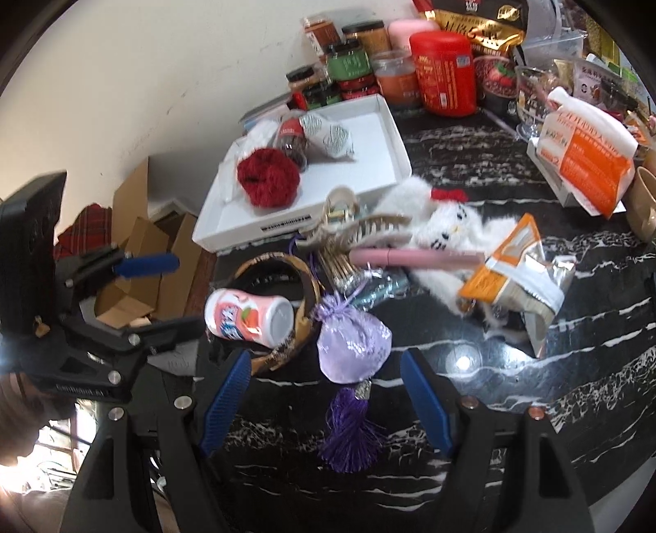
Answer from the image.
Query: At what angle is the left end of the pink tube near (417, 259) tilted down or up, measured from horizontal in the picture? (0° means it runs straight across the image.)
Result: 3 deg up
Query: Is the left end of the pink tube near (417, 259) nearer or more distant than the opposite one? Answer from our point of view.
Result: more distant
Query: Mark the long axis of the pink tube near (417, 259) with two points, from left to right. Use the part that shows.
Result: (348, 256) and (484, 263)
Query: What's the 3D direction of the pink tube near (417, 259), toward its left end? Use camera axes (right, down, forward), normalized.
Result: x=-0.88, y=-0.04, z=0.46
